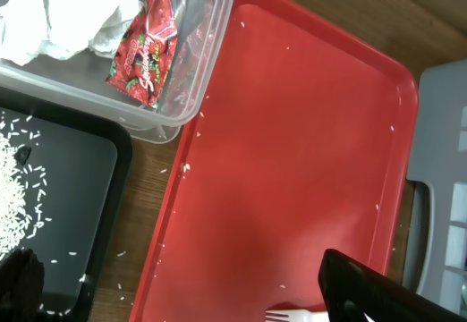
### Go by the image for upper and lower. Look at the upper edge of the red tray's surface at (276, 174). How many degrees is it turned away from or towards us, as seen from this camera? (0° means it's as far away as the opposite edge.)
0 degrees

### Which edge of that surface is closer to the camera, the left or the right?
the left edge

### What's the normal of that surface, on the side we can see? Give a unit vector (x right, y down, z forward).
x=0.46, y=-0.04, z=-0.89

